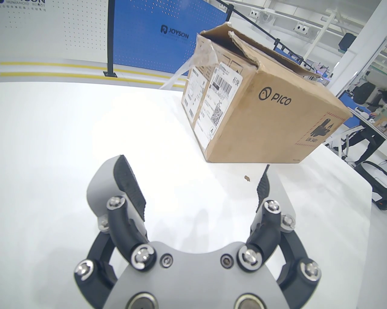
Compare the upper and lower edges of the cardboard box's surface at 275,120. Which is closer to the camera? the upper edge
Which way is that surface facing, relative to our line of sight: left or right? right
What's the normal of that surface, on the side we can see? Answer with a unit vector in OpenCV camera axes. x=0.24, y=0.70, z=-0.68
